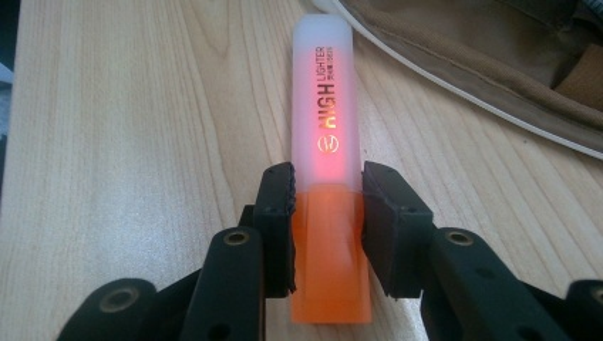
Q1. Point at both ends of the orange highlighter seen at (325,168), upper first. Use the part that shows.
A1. (319,13) and (331,323)

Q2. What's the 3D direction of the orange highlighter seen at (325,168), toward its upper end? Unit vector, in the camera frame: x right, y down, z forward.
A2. x=0.00, y=-0.92, z=0.40

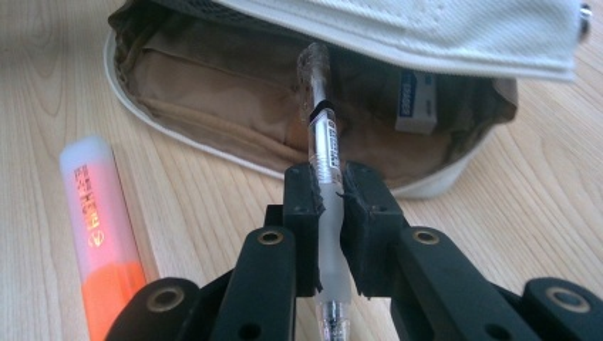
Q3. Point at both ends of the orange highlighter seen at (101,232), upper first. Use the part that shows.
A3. (81,136) and (122,331)

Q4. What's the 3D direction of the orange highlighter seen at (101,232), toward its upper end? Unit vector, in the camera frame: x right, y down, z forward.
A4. x=-0.47, y=-0.76, z=0.45

